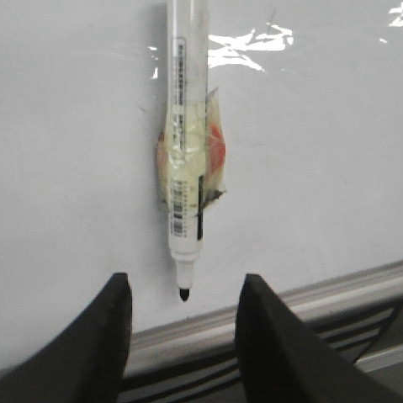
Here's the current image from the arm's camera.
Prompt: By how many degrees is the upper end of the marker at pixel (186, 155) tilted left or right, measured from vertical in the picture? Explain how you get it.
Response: Ends: upper (190, 0); lower (183, 300)
Result: right by 1 degree

